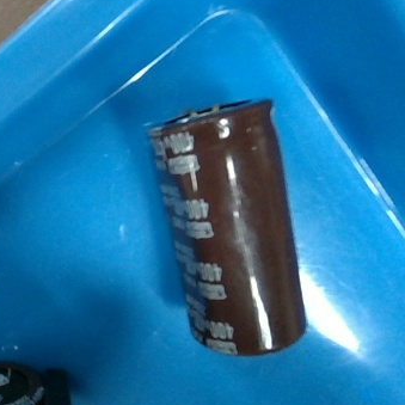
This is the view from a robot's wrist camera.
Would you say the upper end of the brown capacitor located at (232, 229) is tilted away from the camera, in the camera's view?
Nope
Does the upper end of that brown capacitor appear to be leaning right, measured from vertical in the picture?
Nope
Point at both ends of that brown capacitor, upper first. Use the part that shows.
(213, 107) and (252, 354)
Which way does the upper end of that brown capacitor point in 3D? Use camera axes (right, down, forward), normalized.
x=-0.16, y=-0.96, z=-0.24
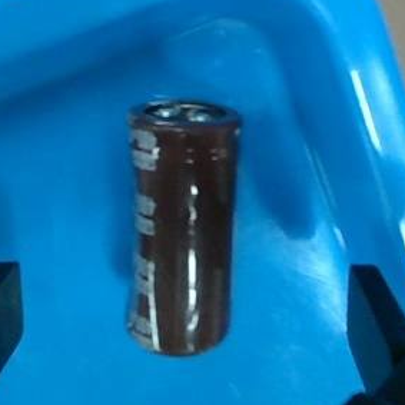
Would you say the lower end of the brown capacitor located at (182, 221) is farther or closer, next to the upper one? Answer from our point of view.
Farther
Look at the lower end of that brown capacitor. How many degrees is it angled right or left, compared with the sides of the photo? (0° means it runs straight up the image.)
Left by 3°
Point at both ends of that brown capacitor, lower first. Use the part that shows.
(176, 354) and (188, 101)
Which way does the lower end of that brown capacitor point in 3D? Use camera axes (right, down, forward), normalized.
x=-0.05, y=0.92, z=0.38
